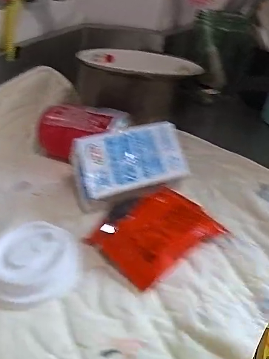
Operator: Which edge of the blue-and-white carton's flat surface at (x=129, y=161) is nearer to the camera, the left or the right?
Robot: Left
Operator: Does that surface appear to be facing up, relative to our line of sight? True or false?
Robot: True
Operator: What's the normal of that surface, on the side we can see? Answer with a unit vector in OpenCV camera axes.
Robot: (0.24, -0.36, -0.90)
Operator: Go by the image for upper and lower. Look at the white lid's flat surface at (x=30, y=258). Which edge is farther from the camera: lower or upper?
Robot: Upper
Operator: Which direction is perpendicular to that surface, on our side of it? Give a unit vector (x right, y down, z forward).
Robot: (0.04, -0.82, -0.57)
